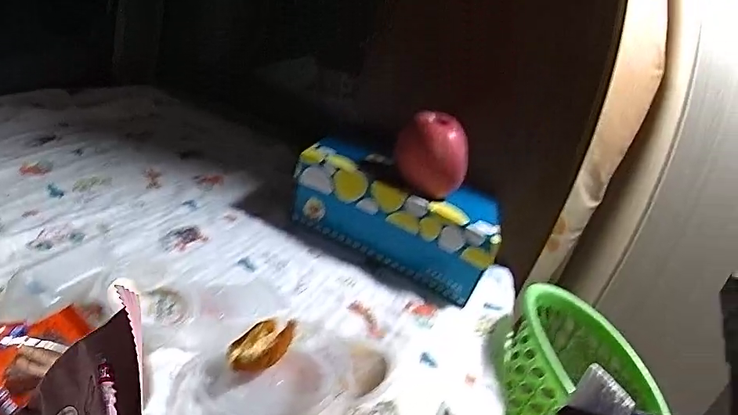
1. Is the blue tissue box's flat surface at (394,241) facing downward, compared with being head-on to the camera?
Yes.
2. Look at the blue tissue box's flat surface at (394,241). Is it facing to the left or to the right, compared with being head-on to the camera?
To the left.
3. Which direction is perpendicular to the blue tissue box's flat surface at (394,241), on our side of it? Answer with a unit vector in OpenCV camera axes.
[-0.26, 0.40, -0.88]
